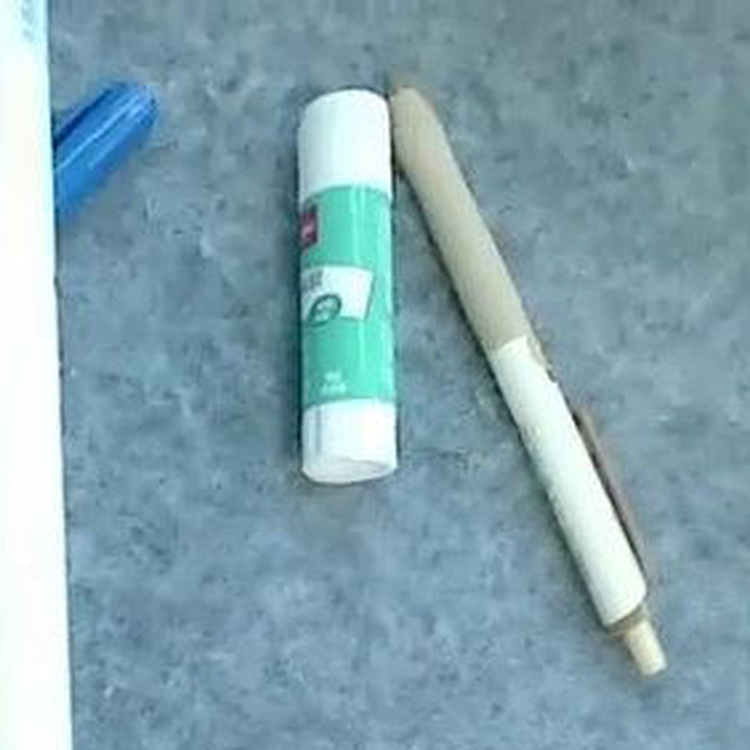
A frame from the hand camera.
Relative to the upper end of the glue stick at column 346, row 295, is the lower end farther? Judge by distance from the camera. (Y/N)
N

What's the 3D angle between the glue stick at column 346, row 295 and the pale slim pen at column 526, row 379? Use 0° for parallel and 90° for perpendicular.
22 degrees

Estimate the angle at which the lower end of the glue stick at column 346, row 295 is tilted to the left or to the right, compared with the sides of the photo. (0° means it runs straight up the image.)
2 degrees right

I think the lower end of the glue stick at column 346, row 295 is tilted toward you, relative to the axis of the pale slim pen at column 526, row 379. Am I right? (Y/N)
Y

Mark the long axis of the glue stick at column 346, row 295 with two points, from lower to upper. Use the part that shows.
column 351, row 482 and column 341, row 91

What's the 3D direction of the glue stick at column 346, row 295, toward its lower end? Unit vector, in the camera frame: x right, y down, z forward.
[0.05, 0.94, -0.35]

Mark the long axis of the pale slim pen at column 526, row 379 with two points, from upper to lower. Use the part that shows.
column 392, row 81 and column 659, row 672

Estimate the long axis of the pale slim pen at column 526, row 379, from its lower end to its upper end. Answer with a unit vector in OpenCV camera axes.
[-0.41, -0.89, 0.20]

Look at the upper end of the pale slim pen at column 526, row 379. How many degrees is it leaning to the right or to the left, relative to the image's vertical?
24 degrees left

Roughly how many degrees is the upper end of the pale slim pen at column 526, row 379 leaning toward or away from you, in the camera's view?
9 degrees away

